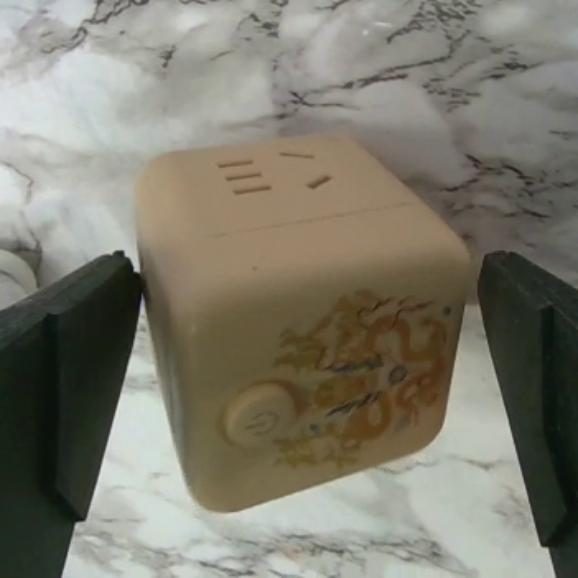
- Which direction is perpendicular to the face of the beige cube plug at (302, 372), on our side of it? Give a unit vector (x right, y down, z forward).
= [0.28, 0.52, -0.81]
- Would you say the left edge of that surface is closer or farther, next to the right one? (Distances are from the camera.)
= closer
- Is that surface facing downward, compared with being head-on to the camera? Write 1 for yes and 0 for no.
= 1
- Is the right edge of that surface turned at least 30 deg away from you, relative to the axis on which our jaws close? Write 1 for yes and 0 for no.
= 0
